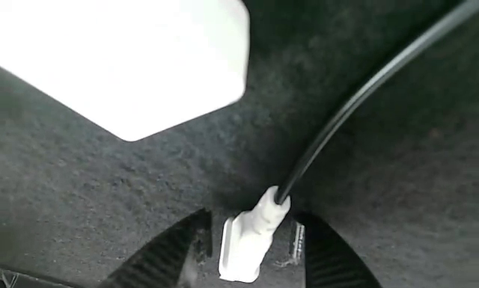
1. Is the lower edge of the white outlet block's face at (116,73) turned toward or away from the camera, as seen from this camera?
Away.
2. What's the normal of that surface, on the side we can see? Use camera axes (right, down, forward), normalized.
[-0.01, 0.80, -0.60]
